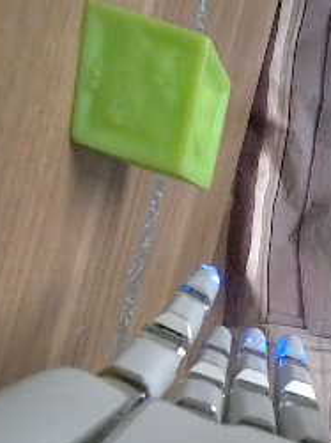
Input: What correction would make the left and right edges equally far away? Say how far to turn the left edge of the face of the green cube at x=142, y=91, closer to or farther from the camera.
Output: Turn it 20 degrees closer to the camera.
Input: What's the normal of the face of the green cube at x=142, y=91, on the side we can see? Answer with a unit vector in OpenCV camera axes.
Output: [-0.30, 0.03, -0.95]
